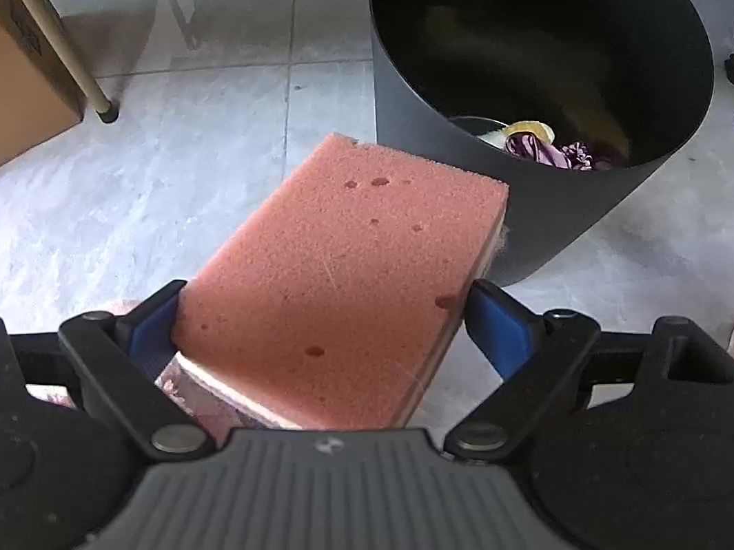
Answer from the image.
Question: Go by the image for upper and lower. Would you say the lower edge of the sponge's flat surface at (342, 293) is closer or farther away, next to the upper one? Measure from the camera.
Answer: closer

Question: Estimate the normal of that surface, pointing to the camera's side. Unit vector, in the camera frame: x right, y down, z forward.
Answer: x=0.00, y=-0.61, z=-0.79

